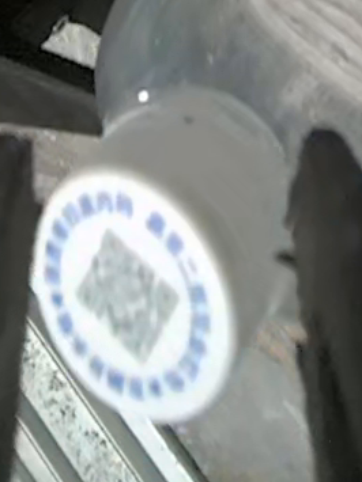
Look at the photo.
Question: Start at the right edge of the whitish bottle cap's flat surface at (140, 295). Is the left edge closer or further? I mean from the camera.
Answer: Further.

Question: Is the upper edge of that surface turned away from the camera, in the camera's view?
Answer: Nope.

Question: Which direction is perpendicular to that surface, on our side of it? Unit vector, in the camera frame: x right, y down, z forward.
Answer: x=-0.34, y=0.52, z=-0.78

